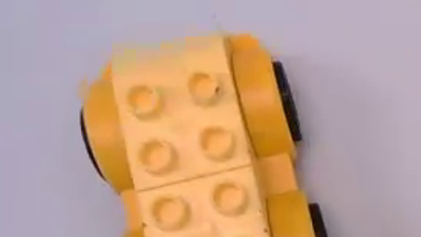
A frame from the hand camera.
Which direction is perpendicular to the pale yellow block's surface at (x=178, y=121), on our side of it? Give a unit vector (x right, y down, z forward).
x=-0.19, y=-0.28, z=-0.94

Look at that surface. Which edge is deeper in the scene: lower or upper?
upper

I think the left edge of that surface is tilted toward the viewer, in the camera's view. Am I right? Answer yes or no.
no

